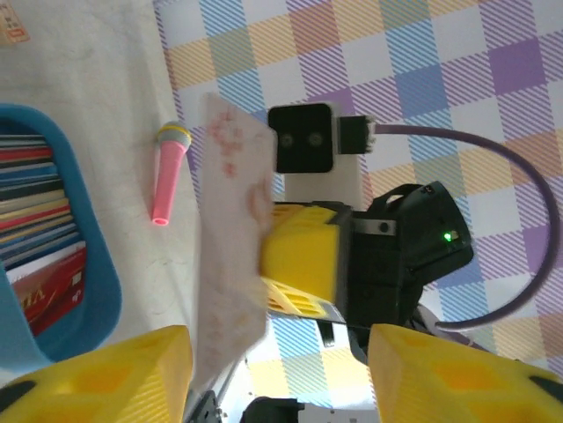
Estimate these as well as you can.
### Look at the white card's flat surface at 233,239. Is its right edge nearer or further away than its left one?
further away

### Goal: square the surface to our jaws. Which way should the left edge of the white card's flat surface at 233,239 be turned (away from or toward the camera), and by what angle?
turn it away from the camera by 67 degrees

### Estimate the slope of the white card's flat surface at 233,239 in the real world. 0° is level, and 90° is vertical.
20 degrees

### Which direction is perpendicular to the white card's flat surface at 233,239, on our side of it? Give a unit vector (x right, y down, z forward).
x=0.93, y=0.03, z=-0.37

